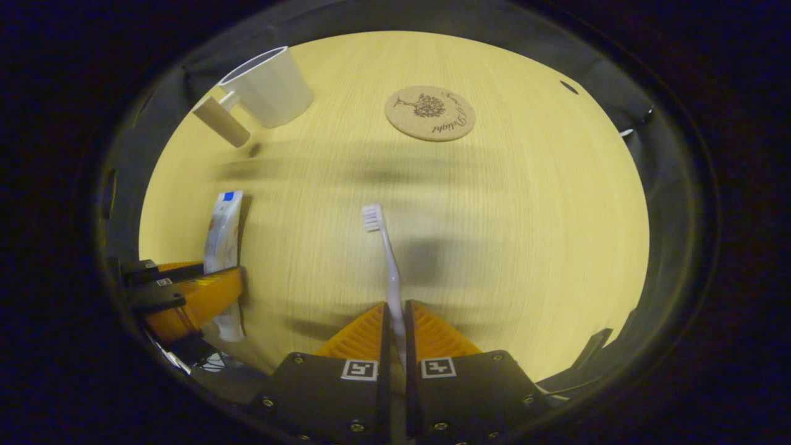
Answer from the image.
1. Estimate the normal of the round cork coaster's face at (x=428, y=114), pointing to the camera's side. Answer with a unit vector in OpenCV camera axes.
(0.00, -0.16, -0.99)
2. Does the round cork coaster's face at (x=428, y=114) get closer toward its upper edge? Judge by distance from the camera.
No.
